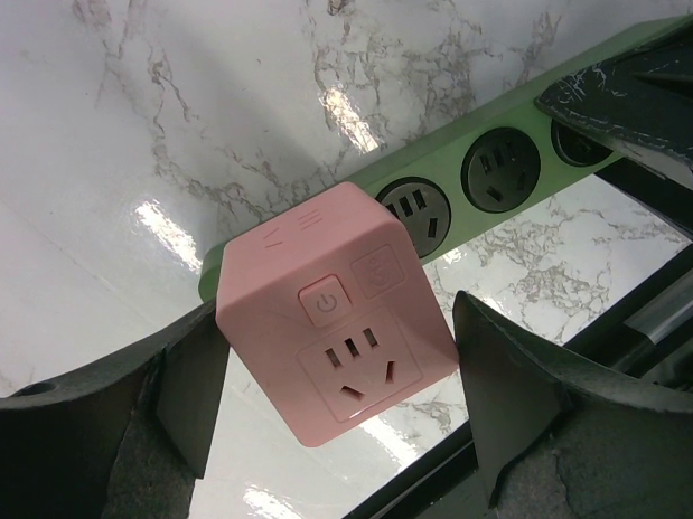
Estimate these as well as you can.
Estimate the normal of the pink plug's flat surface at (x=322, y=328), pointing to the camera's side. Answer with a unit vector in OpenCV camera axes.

x=0.16, y=0.28, z=-0.95

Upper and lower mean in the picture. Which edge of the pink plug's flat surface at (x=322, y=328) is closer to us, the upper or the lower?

Upper

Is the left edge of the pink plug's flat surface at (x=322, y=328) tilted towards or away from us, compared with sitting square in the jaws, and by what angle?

9 degrees towards

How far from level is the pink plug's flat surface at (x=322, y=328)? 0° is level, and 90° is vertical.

4 degrees

